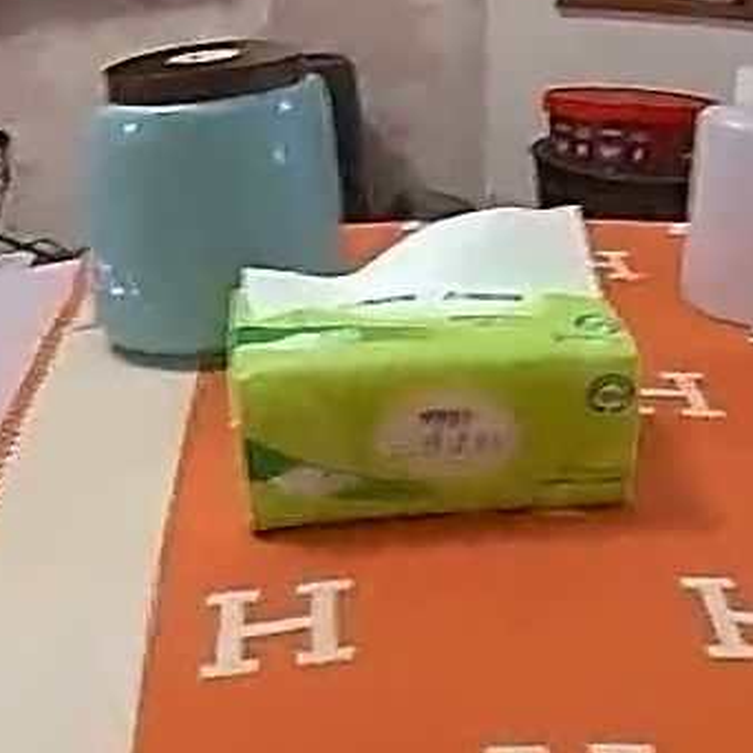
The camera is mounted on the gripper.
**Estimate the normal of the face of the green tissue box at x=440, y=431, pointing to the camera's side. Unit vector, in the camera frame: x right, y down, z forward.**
[0.08, 0.33, -0.94]

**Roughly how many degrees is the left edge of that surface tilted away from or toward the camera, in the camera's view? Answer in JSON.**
{"direction": "toward", "degrees": 7}

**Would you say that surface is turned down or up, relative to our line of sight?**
Down.

